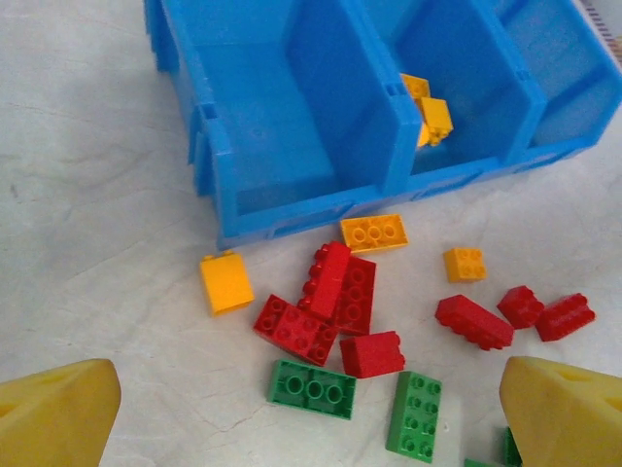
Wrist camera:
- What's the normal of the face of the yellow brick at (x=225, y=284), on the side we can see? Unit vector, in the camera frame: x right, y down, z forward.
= [0.30, -0.34, -0.89]
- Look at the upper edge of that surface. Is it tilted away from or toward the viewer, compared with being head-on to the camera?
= Away from the viewer.
